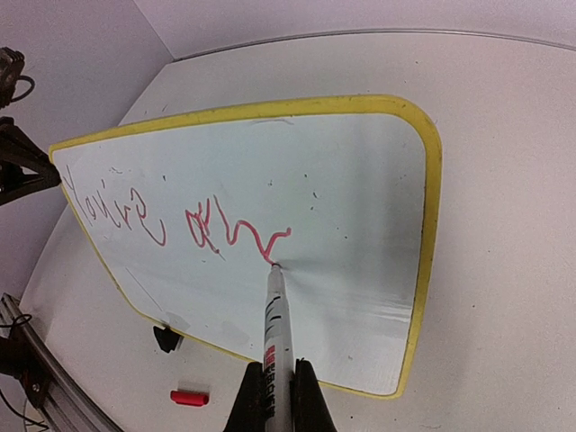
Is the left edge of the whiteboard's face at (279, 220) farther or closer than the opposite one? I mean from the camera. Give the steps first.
Normal (right, down, forward): [-0.42, 0.54, -0.73]
Result: Farther
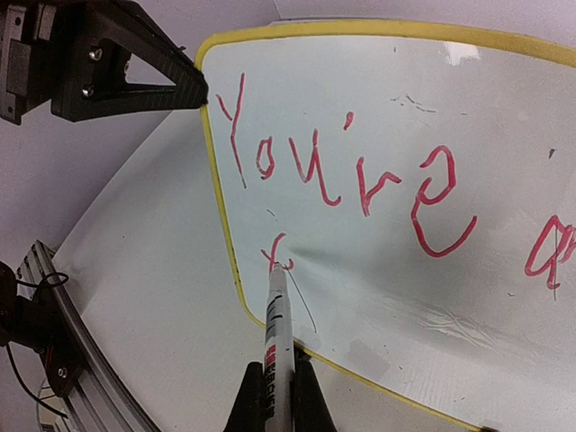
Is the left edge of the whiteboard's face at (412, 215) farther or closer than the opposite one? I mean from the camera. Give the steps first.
Normal (right, down, forward): [-0.60, 0.48, -0.64]
Result: Farther
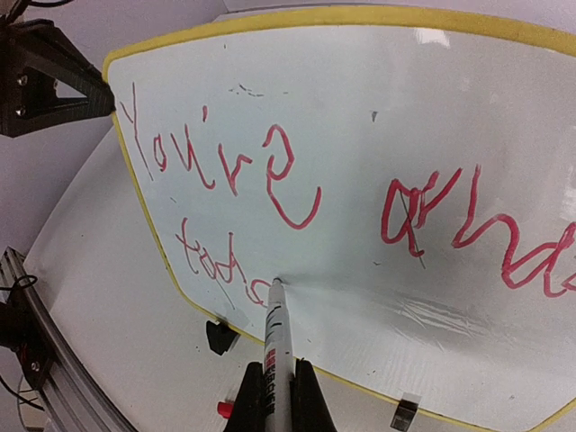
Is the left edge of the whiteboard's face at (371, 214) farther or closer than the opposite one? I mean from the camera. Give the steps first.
Normal (right, down, forward): [-0.52, 0.54, -0.67]
Result: Farther
